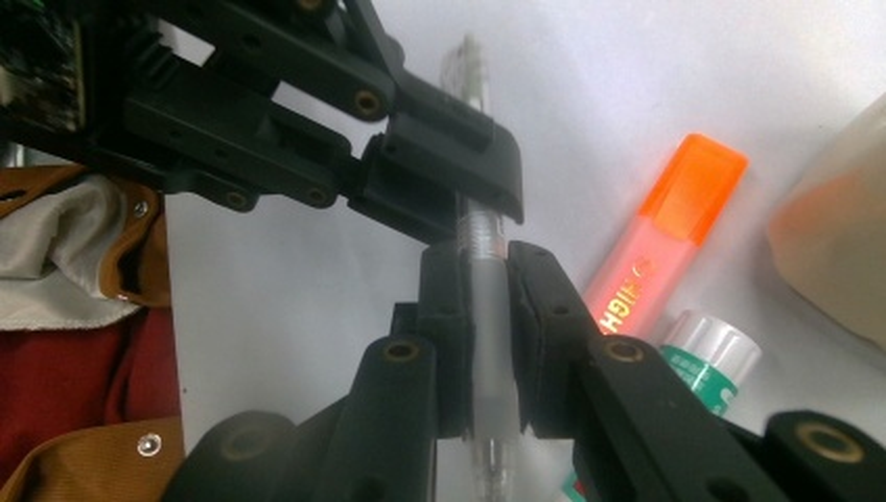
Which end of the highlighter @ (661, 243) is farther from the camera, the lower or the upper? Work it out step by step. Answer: Ends: upper (723, 143); lower (604, 333)
Axis, lower to upper (right, down, forward): [0.58, -0.81, 0.14]
Result: upper
